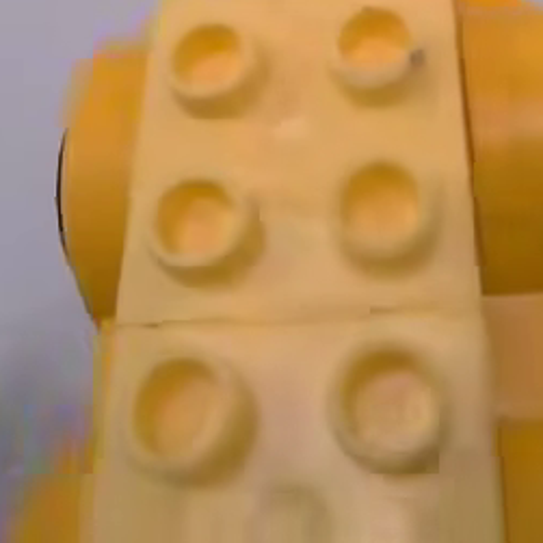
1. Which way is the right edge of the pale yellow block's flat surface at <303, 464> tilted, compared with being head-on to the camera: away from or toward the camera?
Toward the camera
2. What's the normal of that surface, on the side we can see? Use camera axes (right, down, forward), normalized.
(-0.18, -0.25, -0.95)
